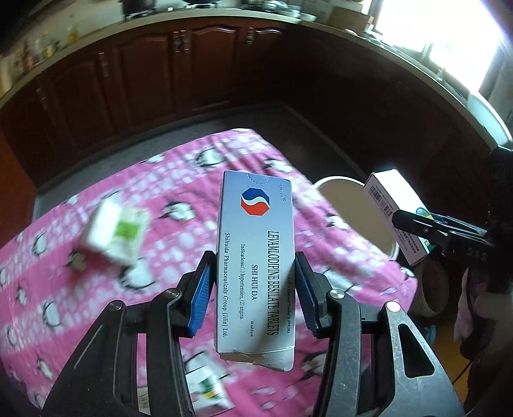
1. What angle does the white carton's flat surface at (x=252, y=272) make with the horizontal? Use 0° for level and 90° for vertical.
11 degrees
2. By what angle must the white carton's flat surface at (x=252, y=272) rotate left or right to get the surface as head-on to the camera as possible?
turn it left by 10 degrees
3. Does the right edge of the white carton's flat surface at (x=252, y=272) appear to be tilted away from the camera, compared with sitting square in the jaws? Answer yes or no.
yes
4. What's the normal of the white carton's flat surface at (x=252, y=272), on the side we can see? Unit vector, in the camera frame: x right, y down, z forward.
[0.19, -0.37, -0.91]
